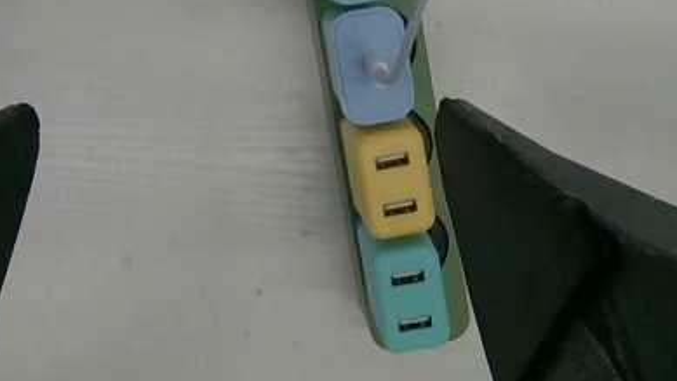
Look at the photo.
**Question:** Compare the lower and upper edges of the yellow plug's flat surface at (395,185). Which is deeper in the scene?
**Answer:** lower

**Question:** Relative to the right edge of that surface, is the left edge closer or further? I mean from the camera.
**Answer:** closer

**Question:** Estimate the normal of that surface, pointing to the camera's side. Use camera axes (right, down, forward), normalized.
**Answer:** (0.15, 0.28, -0.95)

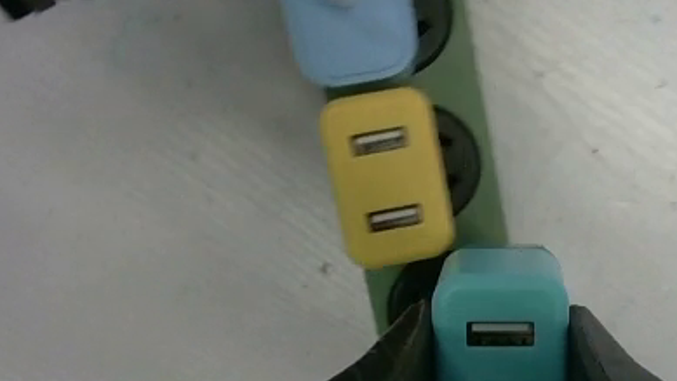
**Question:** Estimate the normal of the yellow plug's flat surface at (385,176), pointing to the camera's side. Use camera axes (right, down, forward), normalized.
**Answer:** (-0.11, 0.09, -0.99)

